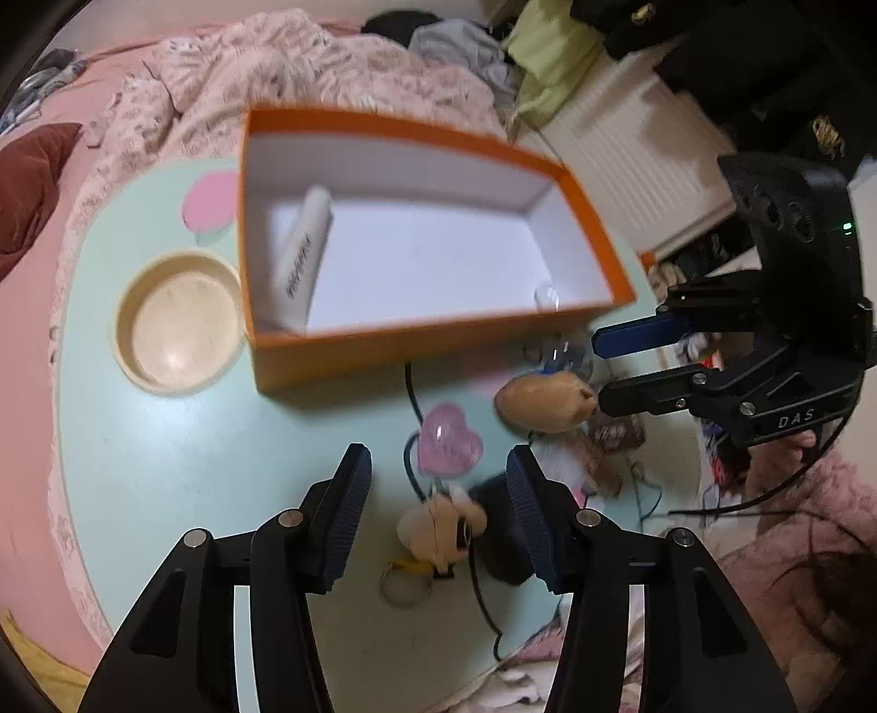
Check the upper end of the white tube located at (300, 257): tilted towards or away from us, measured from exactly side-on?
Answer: Away.
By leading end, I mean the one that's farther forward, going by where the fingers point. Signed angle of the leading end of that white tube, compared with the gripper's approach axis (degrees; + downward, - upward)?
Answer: -57
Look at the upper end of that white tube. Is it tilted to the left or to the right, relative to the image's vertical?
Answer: Right.
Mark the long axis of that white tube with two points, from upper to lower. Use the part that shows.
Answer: (325, 187) and (280, 328)
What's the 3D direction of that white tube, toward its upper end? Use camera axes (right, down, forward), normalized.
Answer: x=0.06, y=-0.94, z=0.33
